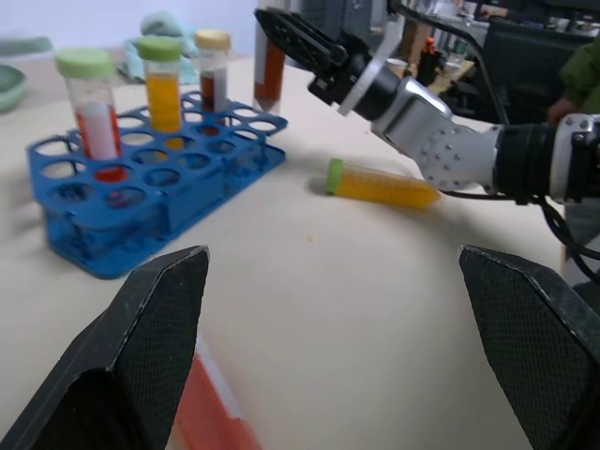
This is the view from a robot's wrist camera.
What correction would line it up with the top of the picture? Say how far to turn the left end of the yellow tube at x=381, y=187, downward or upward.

Turn it downward by 13°.

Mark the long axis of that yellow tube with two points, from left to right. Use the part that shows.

x=327, y=175 and x=438, y=200

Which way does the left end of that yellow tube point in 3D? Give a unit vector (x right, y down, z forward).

[-0.98, -0.21, -0.03]

